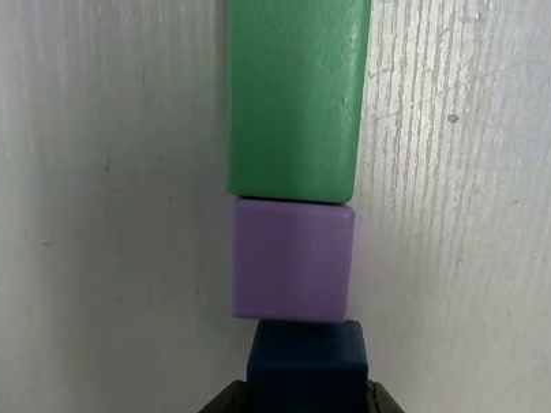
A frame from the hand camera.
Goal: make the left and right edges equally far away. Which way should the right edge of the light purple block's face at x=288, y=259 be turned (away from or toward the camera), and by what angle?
Turn it away from the camera by 1°

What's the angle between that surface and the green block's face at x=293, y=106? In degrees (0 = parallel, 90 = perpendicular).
1°

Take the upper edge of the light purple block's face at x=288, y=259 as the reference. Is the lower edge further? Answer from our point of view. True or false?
True

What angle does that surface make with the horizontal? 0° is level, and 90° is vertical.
1°

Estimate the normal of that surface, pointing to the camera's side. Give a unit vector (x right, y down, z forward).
[-0.04, 0.15, -0.99]

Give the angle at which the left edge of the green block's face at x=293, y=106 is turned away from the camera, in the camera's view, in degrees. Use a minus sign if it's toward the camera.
1

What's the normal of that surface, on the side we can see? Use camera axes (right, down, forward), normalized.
[-0.05, 0.17, -0.98]

